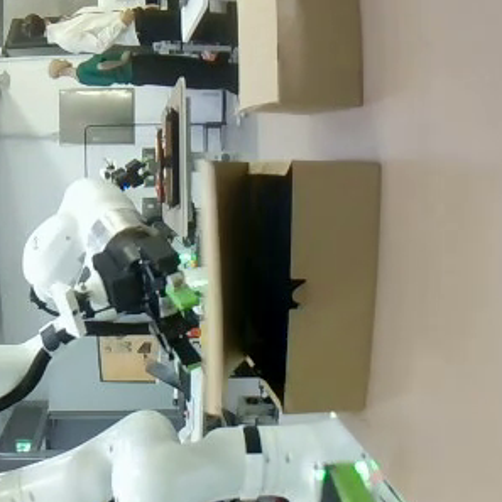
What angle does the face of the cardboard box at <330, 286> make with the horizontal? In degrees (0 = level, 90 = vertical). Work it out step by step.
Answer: Normal (right, down, forward): [0.20, 0.16, -0.97]
Up: [-0.98, 0.01, -0.22]
Result: 89 degrees
